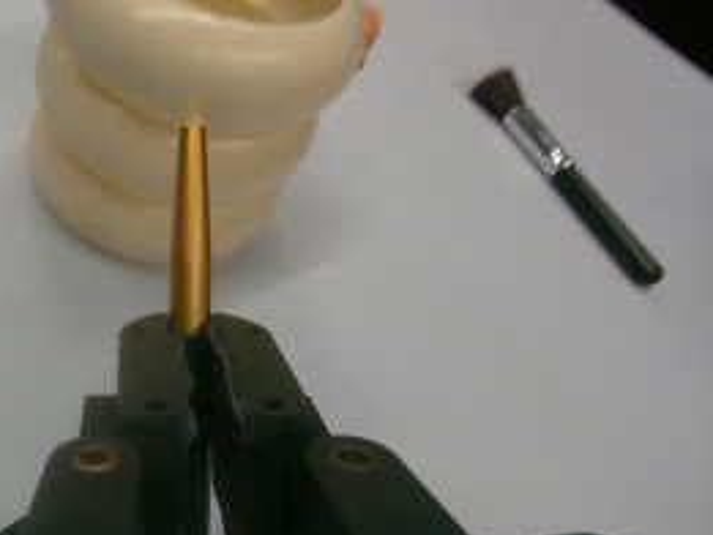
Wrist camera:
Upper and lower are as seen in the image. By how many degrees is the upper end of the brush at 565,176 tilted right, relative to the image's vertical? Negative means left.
-39
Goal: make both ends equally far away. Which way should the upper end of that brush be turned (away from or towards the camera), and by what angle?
turn it towards the camera by 21 degrees
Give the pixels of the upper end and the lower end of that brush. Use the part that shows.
484,78 and 653,283
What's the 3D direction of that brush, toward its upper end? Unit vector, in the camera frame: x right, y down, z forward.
(-0.44, -0.81, 0.38)
